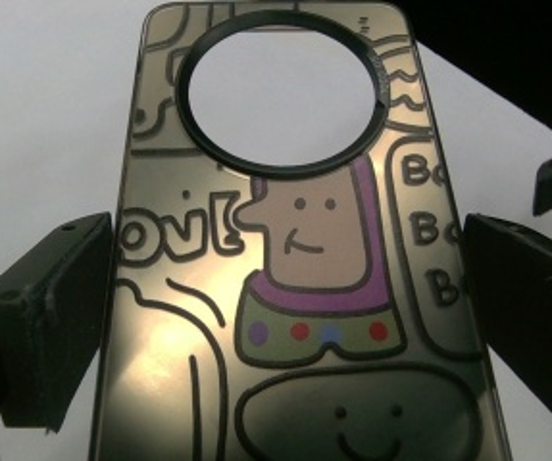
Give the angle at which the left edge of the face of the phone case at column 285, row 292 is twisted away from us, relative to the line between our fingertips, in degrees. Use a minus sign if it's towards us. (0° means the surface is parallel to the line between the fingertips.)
1
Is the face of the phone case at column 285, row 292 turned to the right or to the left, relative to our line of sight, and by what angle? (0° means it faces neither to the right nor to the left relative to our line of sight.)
right by 5°
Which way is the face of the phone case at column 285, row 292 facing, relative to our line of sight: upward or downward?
up
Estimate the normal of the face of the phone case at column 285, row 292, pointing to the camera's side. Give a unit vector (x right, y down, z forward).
(0.06, -0.41, -0.91)
